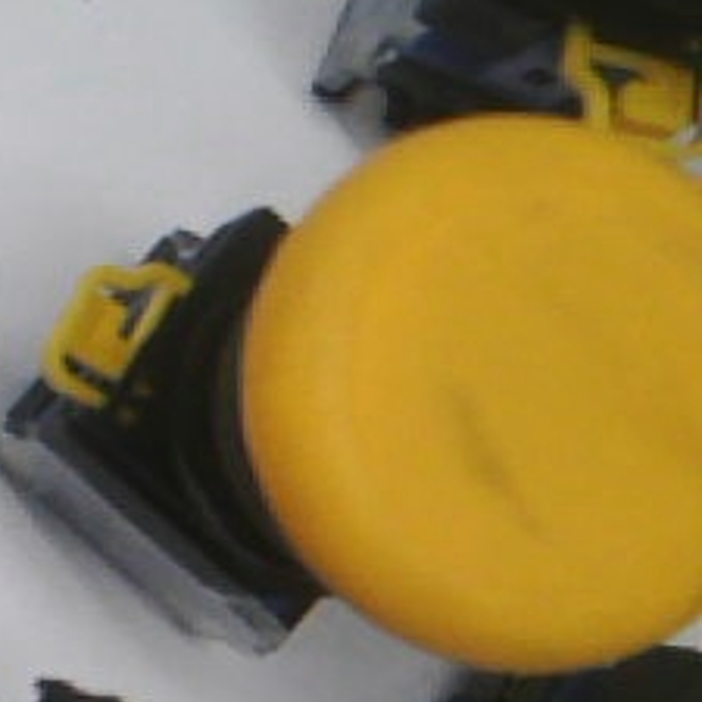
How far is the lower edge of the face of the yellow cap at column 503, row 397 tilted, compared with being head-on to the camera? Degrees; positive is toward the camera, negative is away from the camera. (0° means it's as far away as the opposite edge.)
7
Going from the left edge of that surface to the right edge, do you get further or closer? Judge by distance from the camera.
further
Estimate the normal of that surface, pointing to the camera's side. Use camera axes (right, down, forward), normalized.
[0.41, -0.14, -0.90]
